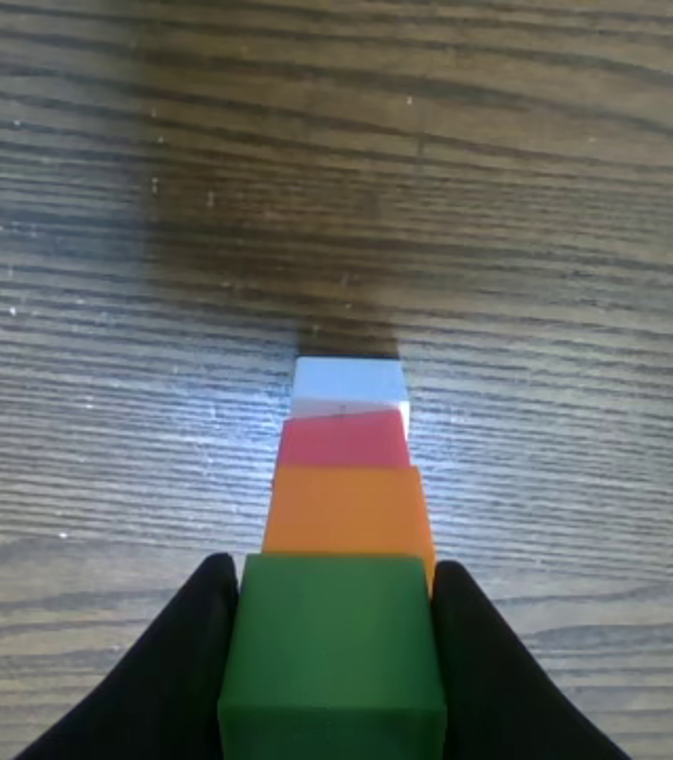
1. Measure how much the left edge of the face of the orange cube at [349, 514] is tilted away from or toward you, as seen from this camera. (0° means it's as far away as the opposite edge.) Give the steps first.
Normal (right, down, forward): [-0.02, -0.88, -0.47]
Result: away by 1 deg
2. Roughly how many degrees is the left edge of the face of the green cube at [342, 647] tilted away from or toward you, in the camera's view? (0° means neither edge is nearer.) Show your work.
Normal (right, down, forward): [0.00, -0.86, -0.52]
Result: 0 deg
